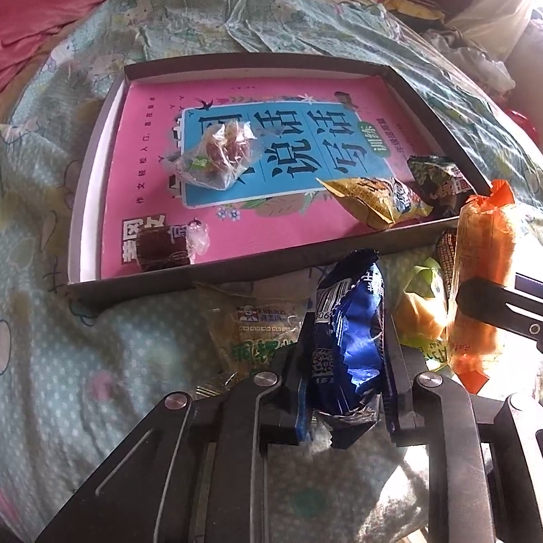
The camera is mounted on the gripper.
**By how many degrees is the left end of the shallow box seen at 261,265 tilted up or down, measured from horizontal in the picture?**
11 degrees down

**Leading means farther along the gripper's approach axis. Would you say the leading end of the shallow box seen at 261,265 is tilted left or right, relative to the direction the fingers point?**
right

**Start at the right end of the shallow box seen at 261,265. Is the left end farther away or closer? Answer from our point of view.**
closer

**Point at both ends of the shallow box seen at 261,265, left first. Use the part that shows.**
69,301 and 457,227

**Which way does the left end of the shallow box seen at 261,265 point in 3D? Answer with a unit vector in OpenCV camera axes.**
x=-0.96, y=0.19, z=-0.19

